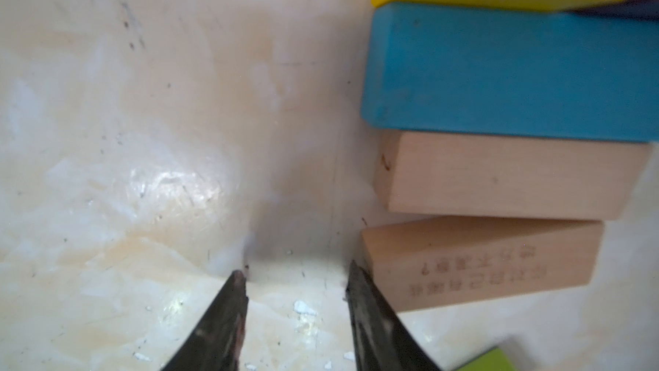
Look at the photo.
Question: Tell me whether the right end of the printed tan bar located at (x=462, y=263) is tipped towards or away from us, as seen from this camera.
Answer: Away

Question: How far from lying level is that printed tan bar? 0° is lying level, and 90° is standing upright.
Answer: 1°

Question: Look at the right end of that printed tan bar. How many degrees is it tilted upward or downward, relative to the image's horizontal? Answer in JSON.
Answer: {"direction": "up", "degrees": 5}

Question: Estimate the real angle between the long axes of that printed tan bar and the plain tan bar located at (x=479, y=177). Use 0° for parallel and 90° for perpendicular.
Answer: 8°

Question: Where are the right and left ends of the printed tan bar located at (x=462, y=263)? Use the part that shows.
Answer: (x=619, y=250) and (x=356, y=271)

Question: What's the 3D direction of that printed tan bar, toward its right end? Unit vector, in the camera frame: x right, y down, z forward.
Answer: (0.99, -0.09, 0.09)

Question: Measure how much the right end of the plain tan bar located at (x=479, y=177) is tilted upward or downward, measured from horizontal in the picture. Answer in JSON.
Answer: {"direction": "down", "degrees": 2}

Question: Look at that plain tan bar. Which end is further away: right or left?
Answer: Right

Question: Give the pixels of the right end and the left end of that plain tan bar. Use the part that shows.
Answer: (x=657, y=183) and (x=374, y=174)

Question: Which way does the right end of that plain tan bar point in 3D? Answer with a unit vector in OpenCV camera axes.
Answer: (0.99, 0.02, 0.17)

